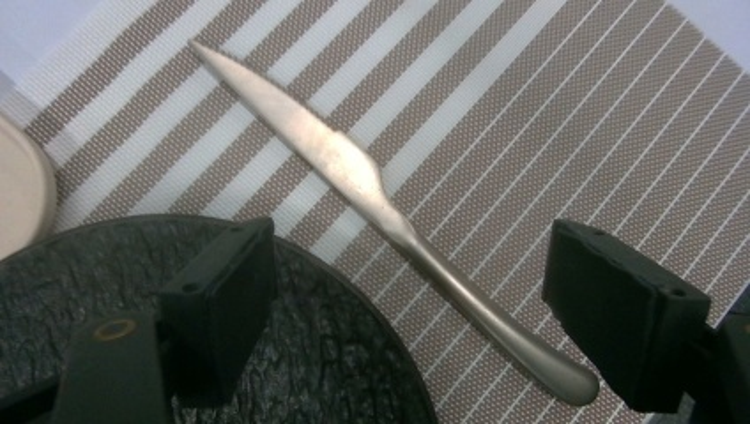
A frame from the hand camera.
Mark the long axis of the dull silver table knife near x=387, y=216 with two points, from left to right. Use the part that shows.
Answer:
x=200, y=32 and x=583, y=409
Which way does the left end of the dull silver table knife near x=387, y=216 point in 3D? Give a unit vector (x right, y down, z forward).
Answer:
(-0.71, -0.70, 0.02)
